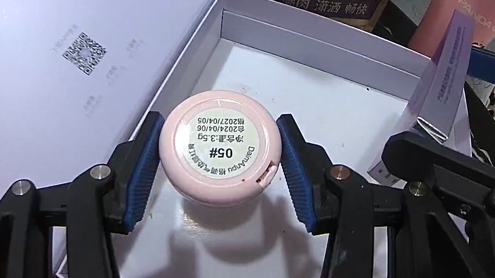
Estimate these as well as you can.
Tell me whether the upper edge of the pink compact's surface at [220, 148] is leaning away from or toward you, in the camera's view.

away from me

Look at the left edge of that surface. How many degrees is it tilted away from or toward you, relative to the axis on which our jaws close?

toward me by 1°

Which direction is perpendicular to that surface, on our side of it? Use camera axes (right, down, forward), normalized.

(0.13, -0.33, -0.94)

